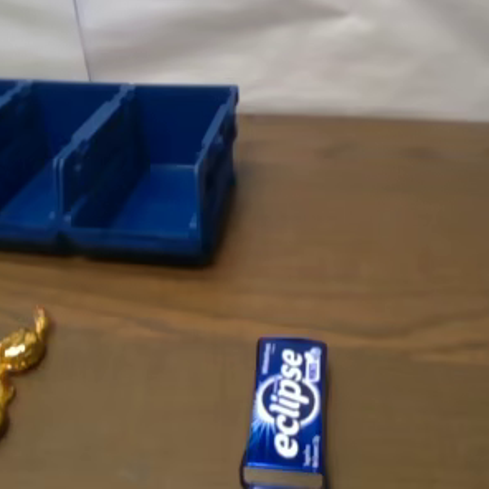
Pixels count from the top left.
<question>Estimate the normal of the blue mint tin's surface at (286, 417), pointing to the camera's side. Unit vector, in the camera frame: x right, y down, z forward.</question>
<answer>(0.00, -0.79, -0.61)</answer>
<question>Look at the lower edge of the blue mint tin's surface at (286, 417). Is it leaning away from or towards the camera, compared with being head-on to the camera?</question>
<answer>towards</answer>
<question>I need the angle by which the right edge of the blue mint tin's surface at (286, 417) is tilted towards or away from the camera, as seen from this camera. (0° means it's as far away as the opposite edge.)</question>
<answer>3 degrees away</answer>
